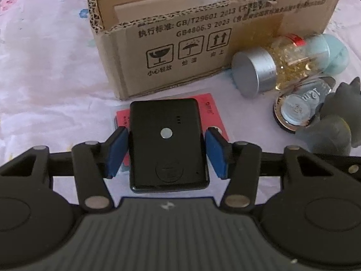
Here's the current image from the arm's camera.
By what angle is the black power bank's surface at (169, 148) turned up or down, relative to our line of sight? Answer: 20 degrees up
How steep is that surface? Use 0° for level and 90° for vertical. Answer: 1 degree
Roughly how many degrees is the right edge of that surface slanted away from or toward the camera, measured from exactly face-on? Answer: 1 degree away
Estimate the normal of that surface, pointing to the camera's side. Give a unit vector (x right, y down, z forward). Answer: (0.06, -0.40, -0.92)
